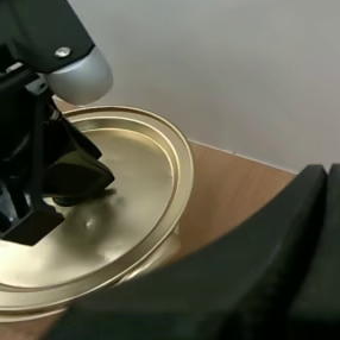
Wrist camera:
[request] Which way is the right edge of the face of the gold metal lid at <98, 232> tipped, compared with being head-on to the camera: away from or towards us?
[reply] towards
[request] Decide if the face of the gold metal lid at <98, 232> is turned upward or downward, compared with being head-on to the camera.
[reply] up
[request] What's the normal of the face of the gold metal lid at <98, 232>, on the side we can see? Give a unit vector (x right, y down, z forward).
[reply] (-0.20, -0.59, -0.78)
